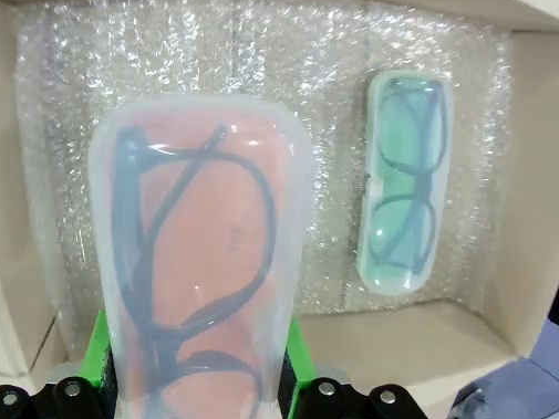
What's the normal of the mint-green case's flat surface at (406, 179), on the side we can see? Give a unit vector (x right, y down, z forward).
[-0.06, 0.29, -0.95]
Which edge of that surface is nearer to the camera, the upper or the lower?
upper
